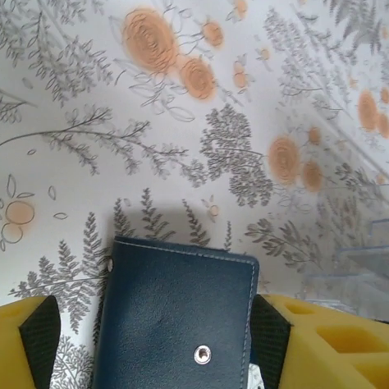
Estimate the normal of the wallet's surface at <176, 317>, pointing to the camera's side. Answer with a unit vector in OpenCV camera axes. x=0.22, y=-0.08, z=-0.97
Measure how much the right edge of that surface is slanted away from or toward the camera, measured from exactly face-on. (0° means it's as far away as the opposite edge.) away by 9 deg
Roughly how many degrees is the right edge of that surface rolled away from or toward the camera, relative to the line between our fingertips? away by 5 deg
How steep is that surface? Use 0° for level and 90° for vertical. 28 deg
